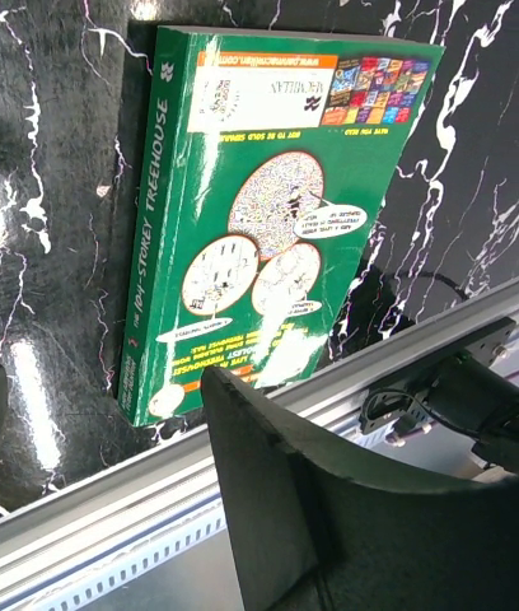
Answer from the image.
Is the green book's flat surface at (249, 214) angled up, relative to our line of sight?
No.

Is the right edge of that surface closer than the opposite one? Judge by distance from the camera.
No.

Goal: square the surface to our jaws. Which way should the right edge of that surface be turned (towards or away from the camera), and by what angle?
Turn it 24° towards the camera.

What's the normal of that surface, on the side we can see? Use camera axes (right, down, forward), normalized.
[0.59, 0.54, -0.60]

